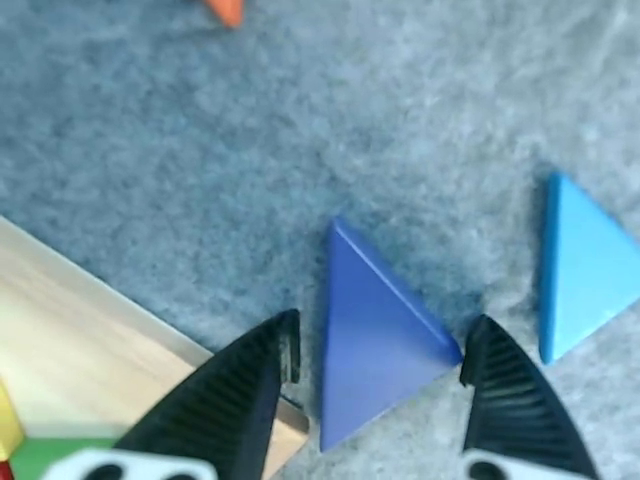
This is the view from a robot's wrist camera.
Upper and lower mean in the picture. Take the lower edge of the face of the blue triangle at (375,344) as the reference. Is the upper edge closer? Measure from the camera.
Yep
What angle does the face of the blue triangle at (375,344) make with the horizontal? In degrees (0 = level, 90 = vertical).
3°
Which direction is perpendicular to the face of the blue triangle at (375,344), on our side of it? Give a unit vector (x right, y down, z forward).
(-0.09, 0.32, -0.94)
